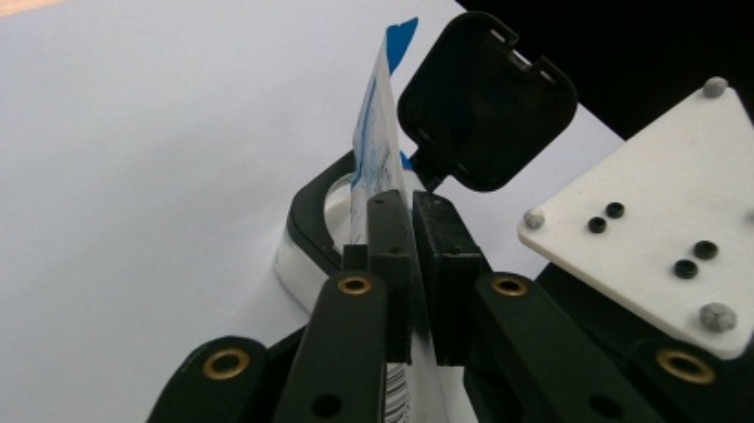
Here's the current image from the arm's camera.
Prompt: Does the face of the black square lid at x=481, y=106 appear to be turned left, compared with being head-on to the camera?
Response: yes

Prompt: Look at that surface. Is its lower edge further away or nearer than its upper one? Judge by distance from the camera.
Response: further away

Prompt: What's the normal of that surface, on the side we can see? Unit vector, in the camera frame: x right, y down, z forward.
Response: (-0.49, 0.45, -0.75)

